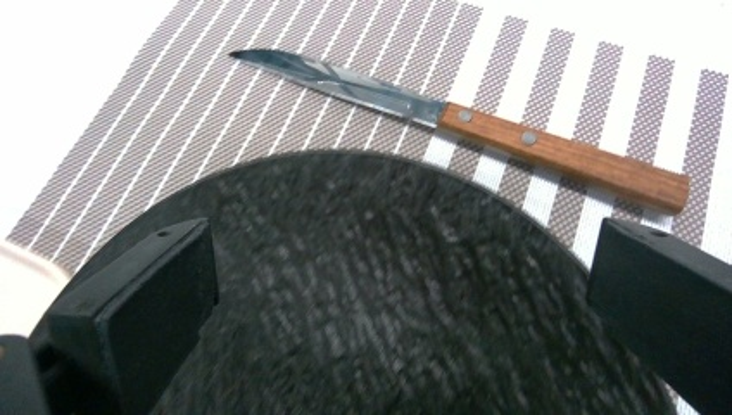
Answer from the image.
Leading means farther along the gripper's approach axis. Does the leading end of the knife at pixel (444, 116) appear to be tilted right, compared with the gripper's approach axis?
No.
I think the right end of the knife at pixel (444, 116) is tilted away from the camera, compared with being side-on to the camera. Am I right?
No.
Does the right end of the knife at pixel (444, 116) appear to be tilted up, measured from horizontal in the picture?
No.
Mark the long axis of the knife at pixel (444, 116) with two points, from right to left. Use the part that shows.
(688, 196) and (231, 48)
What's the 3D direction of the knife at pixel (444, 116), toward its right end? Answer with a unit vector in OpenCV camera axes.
[0.89, 0.37, -0.26]
